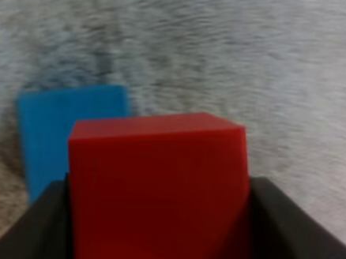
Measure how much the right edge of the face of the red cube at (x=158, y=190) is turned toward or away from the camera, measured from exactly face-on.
away from the camera by 7°

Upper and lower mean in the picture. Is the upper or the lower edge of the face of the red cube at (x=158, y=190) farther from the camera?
the lower edge

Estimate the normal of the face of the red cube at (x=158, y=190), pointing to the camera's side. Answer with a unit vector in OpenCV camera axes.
[0.15, 0.12, -0.98]

